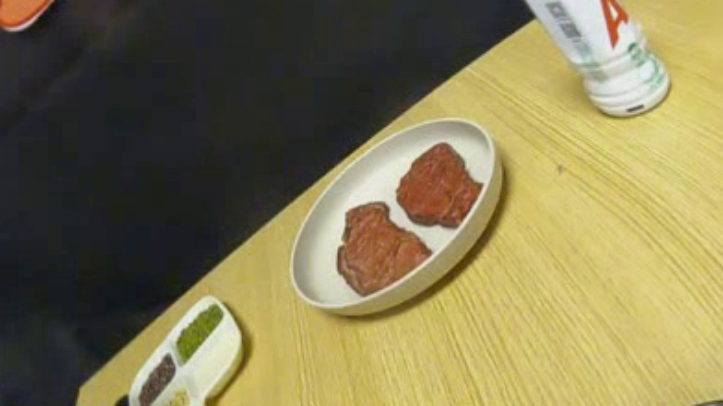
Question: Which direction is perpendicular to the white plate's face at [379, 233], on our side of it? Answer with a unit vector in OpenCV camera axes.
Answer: (-0.64, -0.61, -0.47)

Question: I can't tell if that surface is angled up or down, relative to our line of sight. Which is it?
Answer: up

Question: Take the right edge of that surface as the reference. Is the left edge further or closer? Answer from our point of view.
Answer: further

